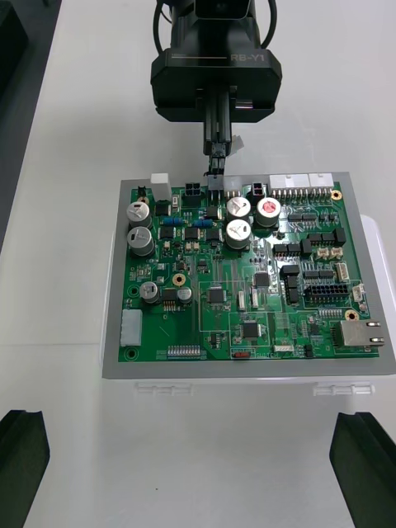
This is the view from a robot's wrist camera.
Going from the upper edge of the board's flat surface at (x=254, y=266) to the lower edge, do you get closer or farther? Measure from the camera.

Closer.

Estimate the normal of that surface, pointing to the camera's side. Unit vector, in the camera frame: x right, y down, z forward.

[-0.05, -0.38, -0.92]

